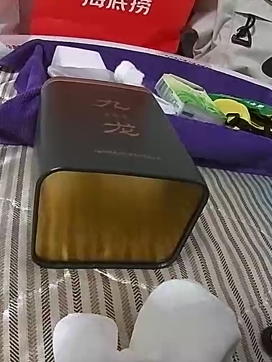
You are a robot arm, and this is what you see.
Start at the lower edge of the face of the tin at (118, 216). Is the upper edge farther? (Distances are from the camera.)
no
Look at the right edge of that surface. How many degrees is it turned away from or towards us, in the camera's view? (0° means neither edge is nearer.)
away by 13 degrees
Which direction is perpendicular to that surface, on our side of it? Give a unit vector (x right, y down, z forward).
(0.19, 0.60, -0.78)
